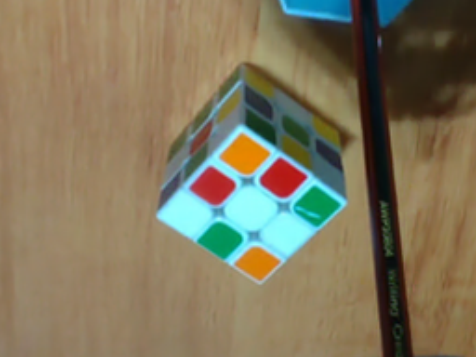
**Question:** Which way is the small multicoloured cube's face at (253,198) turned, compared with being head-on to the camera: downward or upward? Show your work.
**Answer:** Normal (right, down, forward): (-0.03, 0.53, -0.85)
Result: Downward

